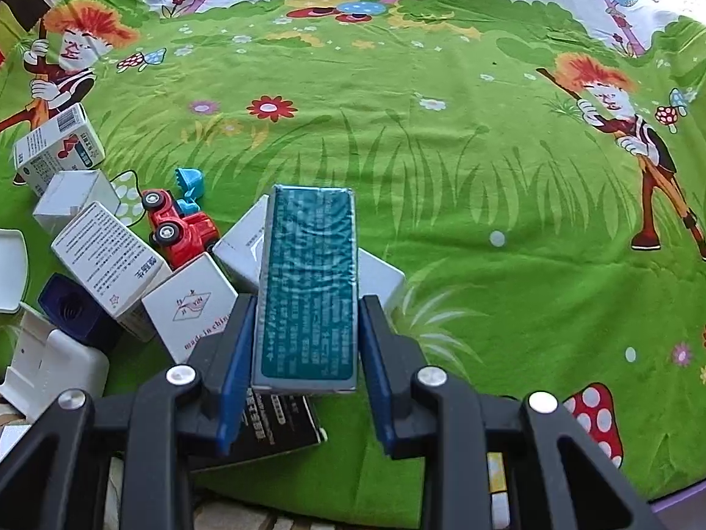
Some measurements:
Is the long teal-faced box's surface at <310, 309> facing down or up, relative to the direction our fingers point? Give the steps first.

Normal (right, down, forward): x=0.14, y=-0.35, z=-0.93
Fingers: x=-0.11, y=-0.40, z=0.91
Result: up

